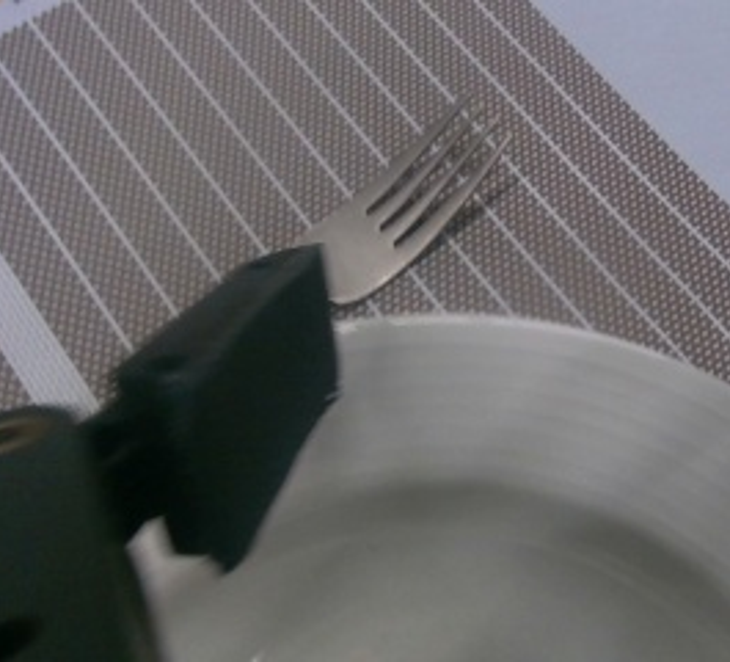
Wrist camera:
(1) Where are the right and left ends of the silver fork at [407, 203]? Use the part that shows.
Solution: [494, 118] and [320, 289]
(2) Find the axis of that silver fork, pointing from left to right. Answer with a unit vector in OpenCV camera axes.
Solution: x=0.68, y=-0.73, z=0.04
